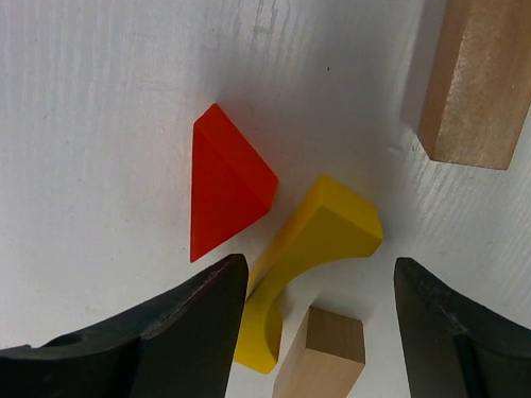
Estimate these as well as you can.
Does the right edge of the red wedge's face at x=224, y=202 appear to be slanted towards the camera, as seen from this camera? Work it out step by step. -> Normal (right, down, forward): x=-0.09, y=0.37, z=-0.93
Result: Yes
